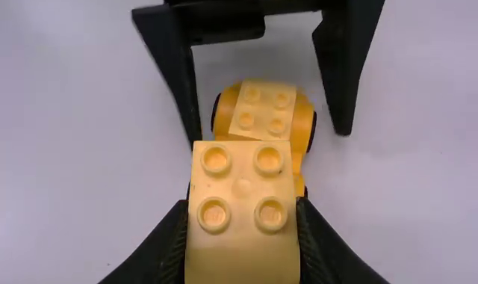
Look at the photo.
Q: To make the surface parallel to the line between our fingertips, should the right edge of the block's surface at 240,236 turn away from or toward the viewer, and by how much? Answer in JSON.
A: {"turn": "toward", "degrees": 1}
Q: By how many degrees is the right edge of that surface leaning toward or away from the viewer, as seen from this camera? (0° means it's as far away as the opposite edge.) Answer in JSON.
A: {"direction": "away", "degrees": 1}
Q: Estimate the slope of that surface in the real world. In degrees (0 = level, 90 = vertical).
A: 10 deg
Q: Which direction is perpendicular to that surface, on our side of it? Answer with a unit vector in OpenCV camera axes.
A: [0.01, -0.27, -0.96]
